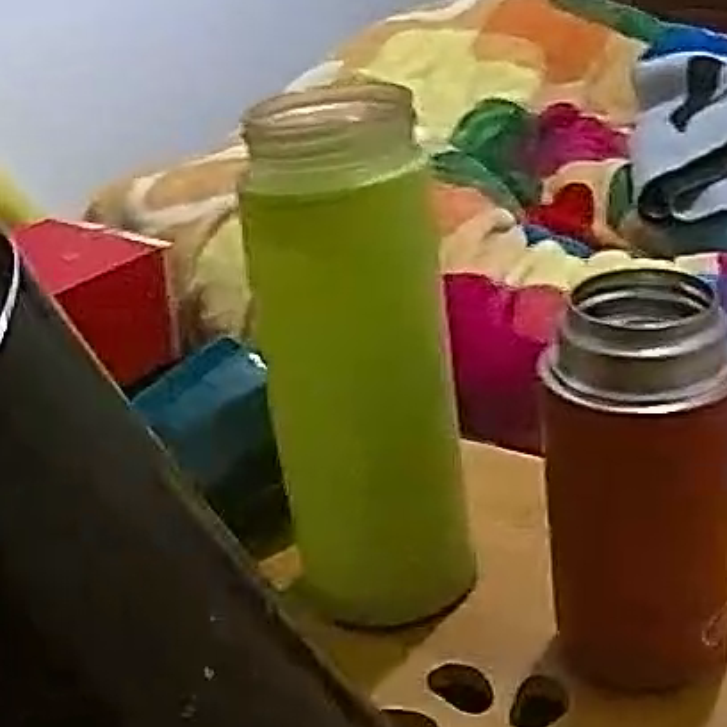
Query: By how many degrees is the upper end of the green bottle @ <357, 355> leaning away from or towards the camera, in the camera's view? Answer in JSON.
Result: {"direction": "towards", "degrees": 26}
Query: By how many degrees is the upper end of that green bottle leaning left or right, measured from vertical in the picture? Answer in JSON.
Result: {"direction": "left", "degrees": 7}
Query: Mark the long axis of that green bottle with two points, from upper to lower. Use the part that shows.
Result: <331, 81> and <397, 630>
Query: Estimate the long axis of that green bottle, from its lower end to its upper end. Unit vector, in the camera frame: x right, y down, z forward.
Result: (-0.12, -0.90, -0.42)
